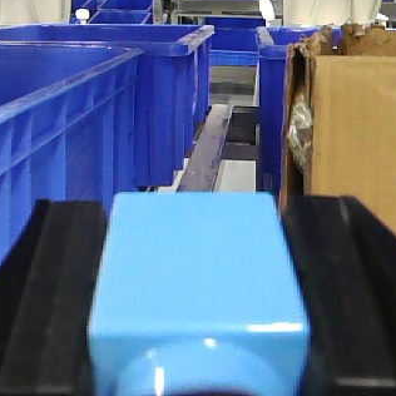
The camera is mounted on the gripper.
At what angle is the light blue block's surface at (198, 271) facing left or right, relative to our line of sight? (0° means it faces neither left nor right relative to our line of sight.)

right by 4°

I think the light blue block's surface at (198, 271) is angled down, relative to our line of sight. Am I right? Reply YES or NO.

NO

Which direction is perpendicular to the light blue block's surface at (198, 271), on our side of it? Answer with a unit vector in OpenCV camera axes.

x=0.04, y=-0.87, z=-0.49

